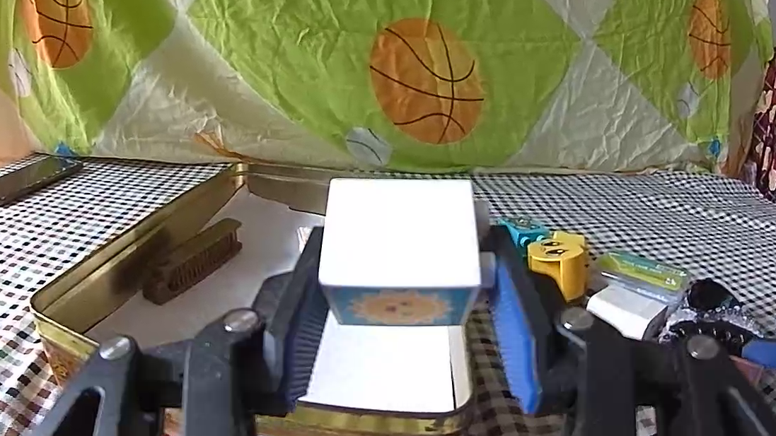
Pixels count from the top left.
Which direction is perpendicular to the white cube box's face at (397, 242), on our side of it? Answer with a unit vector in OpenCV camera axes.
[-0.04, -0.49, -0.87]
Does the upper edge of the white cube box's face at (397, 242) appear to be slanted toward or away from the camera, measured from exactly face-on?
away from the camera
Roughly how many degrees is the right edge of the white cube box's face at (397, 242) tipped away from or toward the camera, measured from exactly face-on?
1° toward the camera
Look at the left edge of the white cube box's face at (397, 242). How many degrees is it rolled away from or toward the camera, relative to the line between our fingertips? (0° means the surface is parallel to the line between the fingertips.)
1° away from the camera
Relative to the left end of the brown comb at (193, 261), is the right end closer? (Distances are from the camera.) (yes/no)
no
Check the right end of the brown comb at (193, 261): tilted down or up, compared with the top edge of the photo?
up
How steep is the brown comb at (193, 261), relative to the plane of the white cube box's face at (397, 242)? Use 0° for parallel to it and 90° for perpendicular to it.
34°
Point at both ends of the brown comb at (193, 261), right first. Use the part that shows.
(242, 225) and (145, 297)
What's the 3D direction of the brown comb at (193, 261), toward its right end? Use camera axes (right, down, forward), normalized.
[0.30, -0.42, 0.86]
